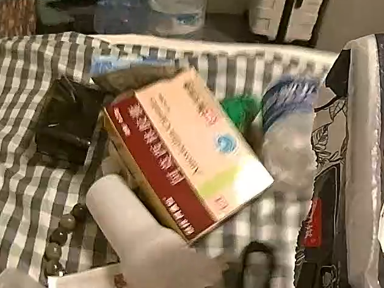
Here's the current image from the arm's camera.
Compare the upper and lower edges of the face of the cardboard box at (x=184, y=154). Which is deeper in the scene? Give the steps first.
Normal (right, down, forward): [0.17, -0.43, -0.89]
Result: the upper edge
